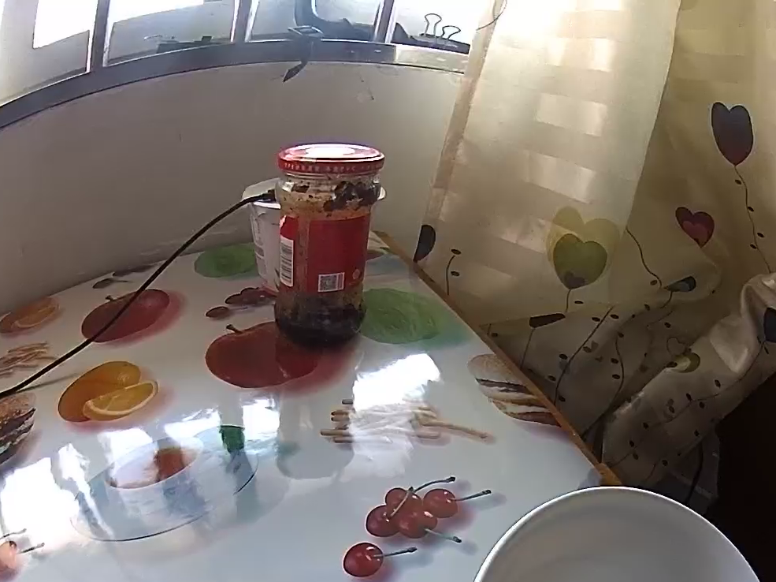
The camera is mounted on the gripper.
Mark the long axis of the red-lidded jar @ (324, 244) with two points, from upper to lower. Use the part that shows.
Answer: (335, 143) and (317, 347)
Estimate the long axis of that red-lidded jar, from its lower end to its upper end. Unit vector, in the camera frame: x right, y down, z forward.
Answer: [0.12, -0.89, -0.43]
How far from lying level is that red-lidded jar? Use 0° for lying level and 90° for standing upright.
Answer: 89 deg
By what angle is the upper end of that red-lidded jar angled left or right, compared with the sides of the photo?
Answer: Right by 5 deg
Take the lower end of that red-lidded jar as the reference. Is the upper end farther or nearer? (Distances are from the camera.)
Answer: Nearer
